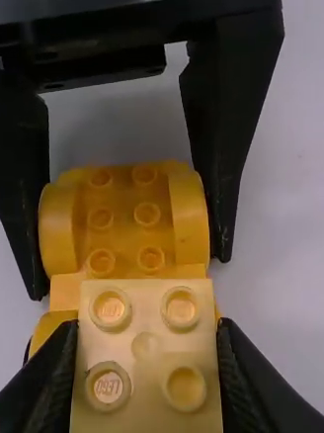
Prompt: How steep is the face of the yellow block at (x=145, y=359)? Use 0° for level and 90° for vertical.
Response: 2 degrees

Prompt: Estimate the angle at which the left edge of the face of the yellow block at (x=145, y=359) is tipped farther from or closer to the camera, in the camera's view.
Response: 4 degrees farther

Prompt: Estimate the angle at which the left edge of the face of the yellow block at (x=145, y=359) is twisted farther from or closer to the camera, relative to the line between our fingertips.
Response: 3 degrees farther

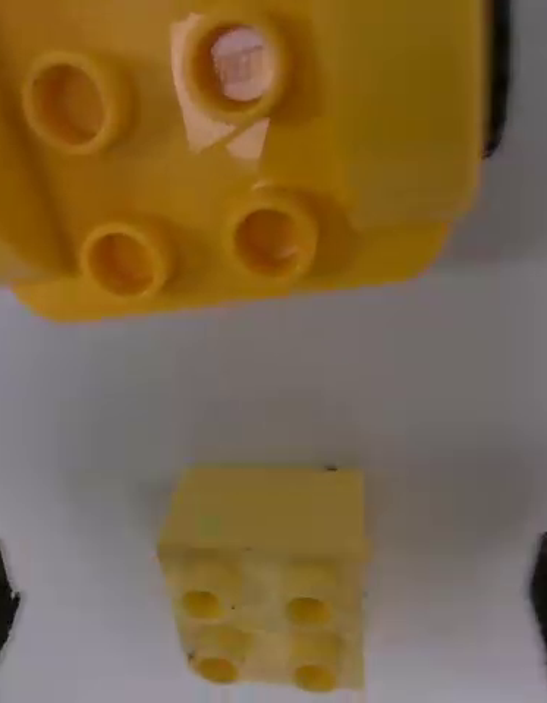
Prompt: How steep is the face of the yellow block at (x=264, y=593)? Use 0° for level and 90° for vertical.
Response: 5 degrees

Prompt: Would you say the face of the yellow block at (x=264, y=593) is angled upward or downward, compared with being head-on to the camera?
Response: down

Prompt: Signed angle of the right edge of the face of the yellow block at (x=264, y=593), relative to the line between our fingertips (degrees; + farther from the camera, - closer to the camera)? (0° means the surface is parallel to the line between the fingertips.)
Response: -7

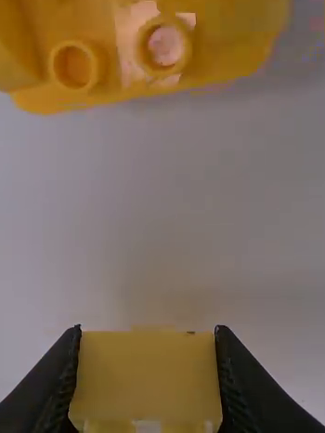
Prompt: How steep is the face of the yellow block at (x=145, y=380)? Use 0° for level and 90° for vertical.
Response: 67 degrees

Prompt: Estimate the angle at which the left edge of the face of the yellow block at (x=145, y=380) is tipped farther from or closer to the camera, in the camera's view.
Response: 4 degrees farther

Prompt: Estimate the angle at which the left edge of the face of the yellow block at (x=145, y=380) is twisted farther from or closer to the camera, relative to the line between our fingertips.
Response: 3 degrees farther

